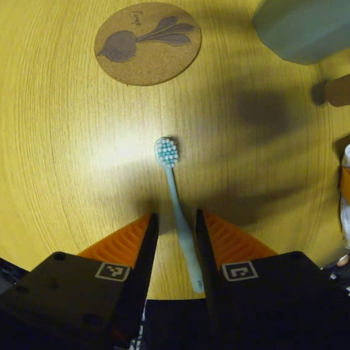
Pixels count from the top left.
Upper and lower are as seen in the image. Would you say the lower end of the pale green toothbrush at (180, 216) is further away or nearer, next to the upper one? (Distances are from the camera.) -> Further away
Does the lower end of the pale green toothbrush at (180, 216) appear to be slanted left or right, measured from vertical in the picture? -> Right
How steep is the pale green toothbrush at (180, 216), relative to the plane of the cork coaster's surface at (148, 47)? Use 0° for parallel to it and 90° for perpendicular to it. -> 2 deg
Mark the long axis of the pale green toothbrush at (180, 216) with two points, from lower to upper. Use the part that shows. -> (201, 293) and (161, 137)
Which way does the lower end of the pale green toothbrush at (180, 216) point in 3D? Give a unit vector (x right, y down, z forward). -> x=0.19, y=0.96, z=0.22
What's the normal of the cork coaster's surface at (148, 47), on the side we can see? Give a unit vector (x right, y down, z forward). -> x=0.00, y=0.26, z=-0.97
